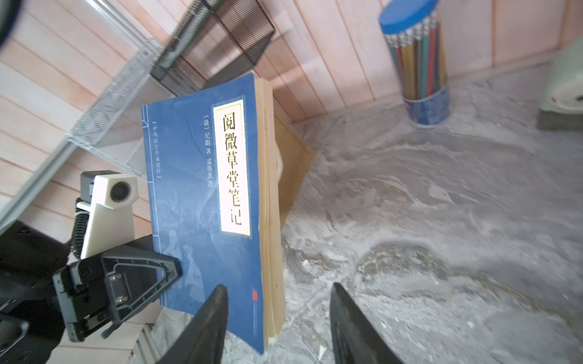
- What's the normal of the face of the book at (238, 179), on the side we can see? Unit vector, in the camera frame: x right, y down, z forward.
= (-0.40, 0.03, -0.92)
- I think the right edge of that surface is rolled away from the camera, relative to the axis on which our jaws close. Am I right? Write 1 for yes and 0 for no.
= 0
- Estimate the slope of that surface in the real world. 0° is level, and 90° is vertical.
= 37 degrees
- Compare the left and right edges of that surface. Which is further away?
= the left edge
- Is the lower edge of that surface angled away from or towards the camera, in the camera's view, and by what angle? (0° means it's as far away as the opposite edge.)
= 1 degree away from the camera
